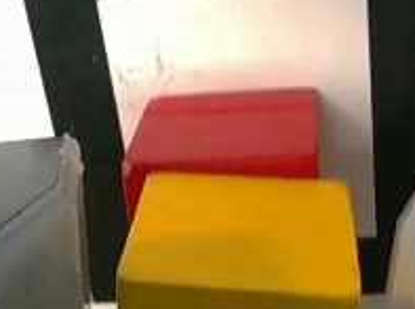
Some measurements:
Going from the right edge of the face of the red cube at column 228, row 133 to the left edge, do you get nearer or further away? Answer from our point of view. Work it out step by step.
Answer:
Normal (right, down, forward): (-0.08, -0.90, -0.42)
Result: further away
